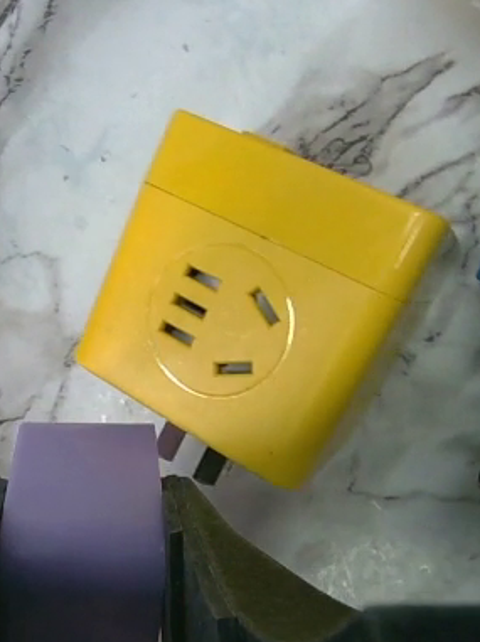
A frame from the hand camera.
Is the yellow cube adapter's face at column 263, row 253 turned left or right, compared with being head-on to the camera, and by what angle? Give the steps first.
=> Normal (right, down, forward): x=-0.33, y=0.01, z=-0.94
Result: left by 18°
